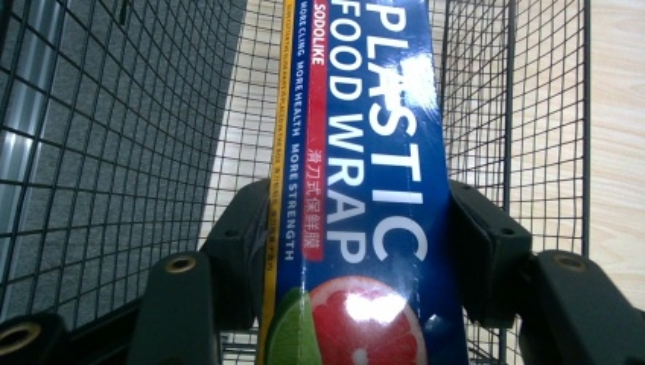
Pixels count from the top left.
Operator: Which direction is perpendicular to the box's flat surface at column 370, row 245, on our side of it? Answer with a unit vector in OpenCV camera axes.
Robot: [0.13, -0.37, -0.92]
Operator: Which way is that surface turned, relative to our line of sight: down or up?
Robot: up
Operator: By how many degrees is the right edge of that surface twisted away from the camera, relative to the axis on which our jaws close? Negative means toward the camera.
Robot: 8
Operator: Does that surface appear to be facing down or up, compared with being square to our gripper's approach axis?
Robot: up
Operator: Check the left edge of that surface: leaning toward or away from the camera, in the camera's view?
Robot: toward the camera
